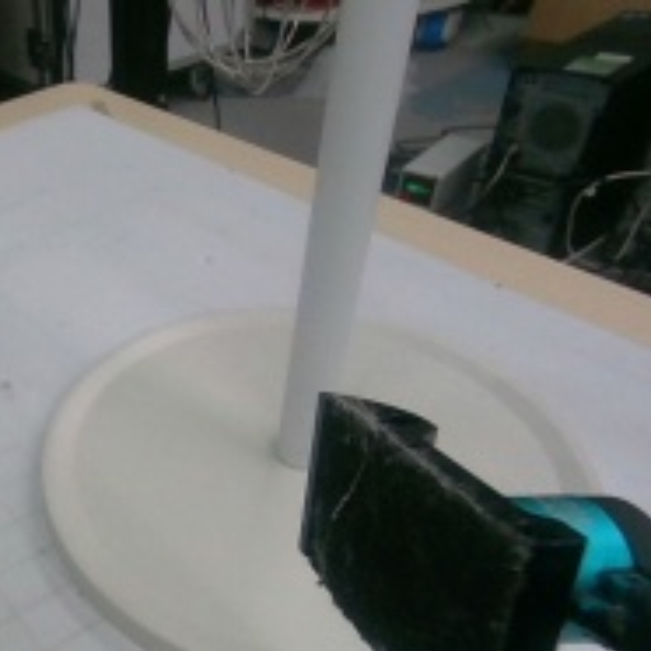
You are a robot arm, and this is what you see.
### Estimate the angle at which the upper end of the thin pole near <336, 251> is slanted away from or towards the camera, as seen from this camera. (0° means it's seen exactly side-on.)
towards by 30°

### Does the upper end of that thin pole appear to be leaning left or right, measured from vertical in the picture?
right

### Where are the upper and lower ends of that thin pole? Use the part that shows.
<386, 1> and <292, 468>

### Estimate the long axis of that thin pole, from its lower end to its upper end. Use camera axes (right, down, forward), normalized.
x=0.14, y=-0.83, z=-0.54

